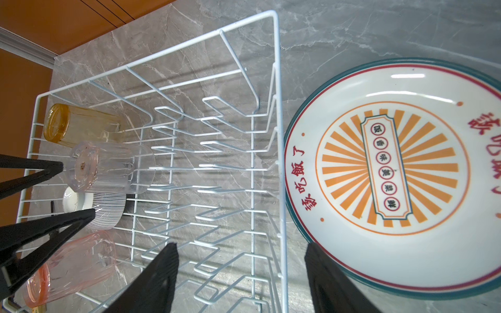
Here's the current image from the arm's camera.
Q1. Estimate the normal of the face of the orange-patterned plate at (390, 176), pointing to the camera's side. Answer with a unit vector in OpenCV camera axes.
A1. [-0.35, -0.11, -0.93]

